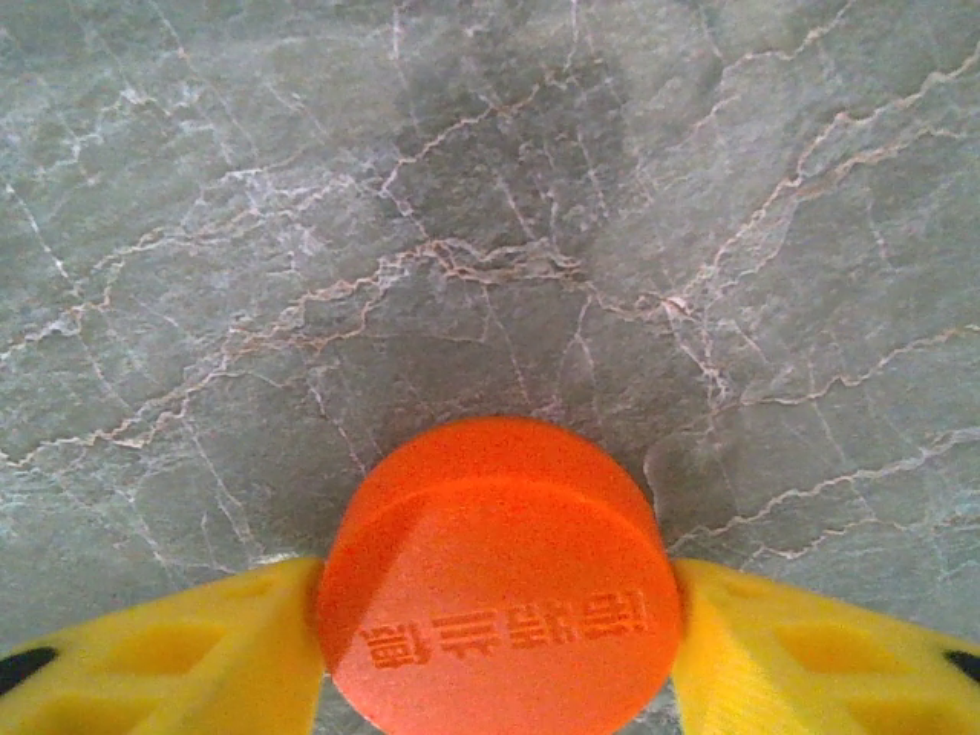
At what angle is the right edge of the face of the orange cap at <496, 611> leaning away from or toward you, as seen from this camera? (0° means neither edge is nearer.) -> Toward by 1 degree
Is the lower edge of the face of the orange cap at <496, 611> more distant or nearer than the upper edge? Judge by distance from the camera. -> More distant
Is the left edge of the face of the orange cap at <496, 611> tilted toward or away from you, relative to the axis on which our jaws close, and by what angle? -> Away by 1 degree
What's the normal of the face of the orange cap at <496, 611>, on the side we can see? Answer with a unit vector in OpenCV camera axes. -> [-0.03, 0.30, -0.95]
